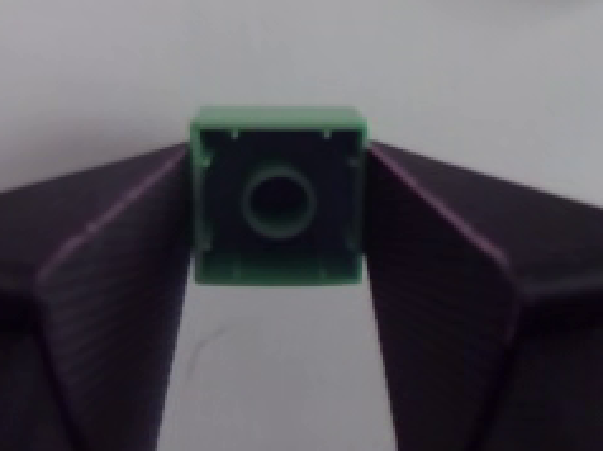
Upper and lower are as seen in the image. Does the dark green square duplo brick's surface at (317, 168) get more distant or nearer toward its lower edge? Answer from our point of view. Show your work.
Normal (right, down, forward): (0.04, 0.38, -0.92)
Result: more distant
